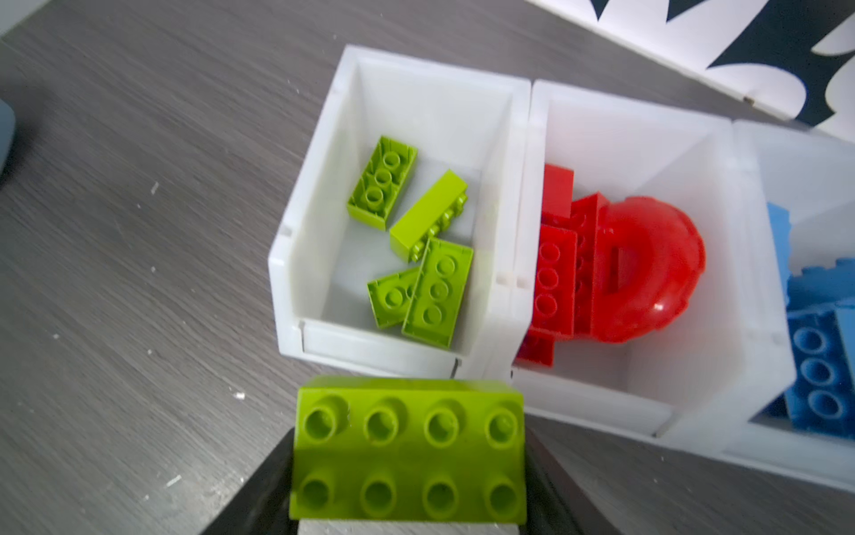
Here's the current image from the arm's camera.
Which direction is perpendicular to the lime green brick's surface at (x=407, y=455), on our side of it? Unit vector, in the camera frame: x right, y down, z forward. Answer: (0.06, -0.13, -0.99)
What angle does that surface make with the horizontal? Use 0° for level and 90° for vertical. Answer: 11 degrees
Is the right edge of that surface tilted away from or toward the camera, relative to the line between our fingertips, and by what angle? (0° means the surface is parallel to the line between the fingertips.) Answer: 0 degrees
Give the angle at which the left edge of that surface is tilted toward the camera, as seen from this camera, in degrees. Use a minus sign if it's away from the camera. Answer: 0
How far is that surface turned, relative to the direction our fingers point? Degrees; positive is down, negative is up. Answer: -34
